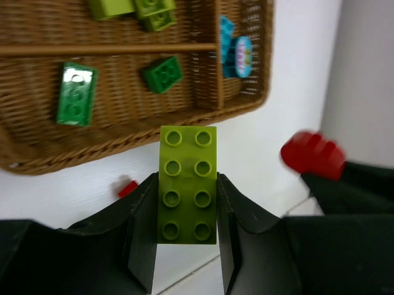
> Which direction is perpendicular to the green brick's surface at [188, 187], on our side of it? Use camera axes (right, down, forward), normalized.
x=0.03, y=-0.19, z=-0.98
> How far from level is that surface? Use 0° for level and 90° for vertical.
48 deg
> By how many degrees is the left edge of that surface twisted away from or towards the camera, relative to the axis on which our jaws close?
2 deg towards the camera
